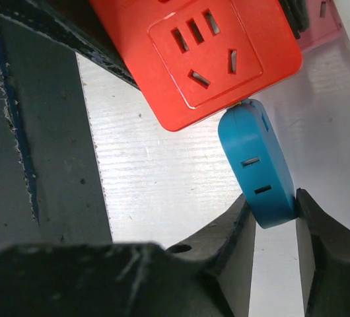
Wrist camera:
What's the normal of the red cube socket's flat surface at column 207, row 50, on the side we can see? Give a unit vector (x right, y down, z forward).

[-0.37, 0.28, -0.88]

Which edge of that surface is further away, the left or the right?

Left

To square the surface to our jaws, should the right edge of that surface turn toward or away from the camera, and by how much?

Turn it 2 degrees away from the camera

